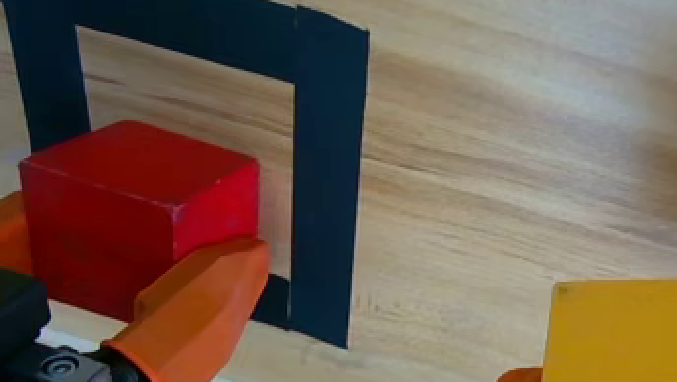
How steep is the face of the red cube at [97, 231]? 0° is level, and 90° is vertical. 0°.
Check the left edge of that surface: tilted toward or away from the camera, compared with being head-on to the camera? Away.
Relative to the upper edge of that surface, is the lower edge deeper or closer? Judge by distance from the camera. Deeper.
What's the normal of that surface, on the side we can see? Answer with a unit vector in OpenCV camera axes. [-0.43, 0.36, -0.83]
